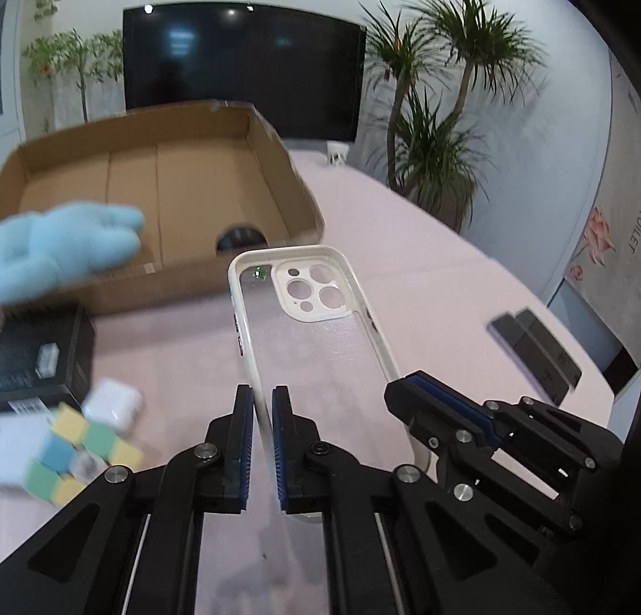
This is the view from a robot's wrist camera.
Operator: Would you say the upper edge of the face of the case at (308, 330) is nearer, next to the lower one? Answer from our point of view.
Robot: no
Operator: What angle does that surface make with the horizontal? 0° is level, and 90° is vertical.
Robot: 22°
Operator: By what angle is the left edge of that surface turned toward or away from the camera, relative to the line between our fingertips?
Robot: 4° toward
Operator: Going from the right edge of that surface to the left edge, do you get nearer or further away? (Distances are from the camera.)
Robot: nearer
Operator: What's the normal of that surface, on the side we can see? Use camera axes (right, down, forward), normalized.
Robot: x=0.26, y=-0.45, z=-0.86
